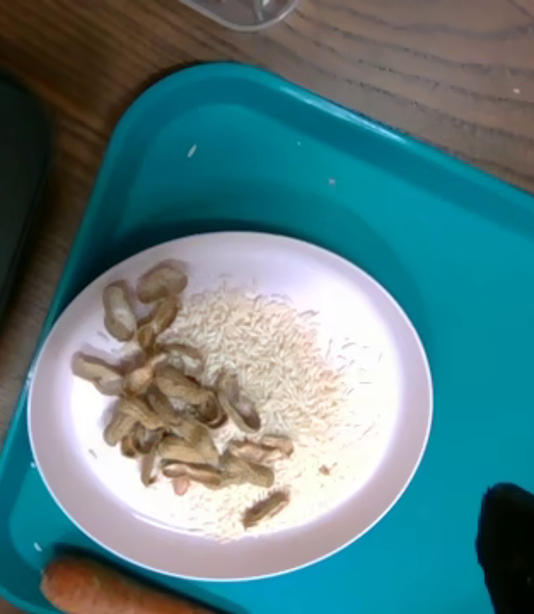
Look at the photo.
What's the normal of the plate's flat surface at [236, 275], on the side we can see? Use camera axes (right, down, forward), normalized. [0.13, 0.35, -0.93]
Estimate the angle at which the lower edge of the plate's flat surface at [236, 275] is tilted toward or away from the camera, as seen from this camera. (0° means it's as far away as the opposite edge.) Away by 17°
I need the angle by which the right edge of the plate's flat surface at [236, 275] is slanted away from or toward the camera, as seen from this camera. Away by 5°
